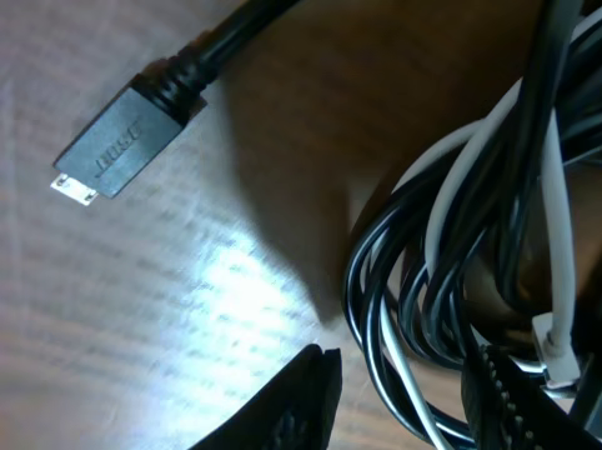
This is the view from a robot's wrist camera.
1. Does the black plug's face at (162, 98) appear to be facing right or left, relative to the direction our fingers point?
Right.
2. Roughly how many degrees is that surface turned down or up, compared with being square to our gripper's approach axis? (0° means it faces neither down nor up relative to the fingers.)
Down by 2 deg.
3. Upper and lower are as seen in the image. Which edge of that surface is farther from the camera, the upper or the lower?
Lower.
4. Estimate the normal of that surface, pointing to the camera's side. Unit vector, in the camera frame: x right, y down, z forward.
[-0.05, 0.46, -0.89]
